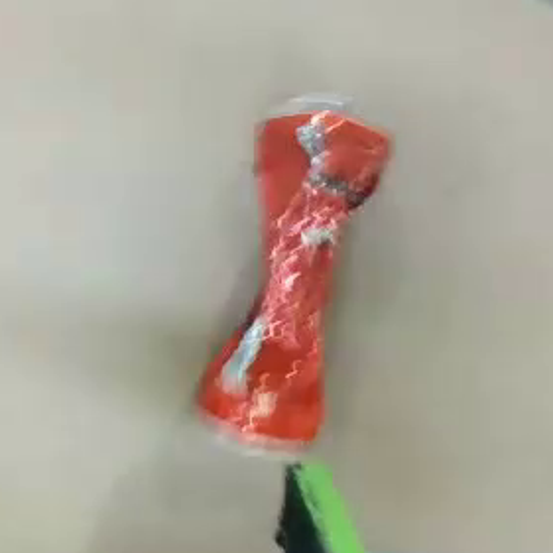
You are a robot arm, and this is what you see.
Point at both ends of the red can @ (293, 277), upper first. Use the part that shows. (324, 108) and (255, 445)
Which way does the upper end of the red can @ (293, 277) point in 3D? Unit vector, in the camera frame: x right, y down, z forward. [0.20, -0.98, -0.07]
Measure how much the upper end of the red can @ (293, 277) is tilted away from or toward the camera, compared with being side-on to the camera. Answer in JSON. {"direction": "toward", "degrees": 4}
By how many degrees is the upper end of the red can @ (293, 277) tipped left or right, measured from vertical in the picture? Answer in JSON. {"direction": "right", "degrees": 12}
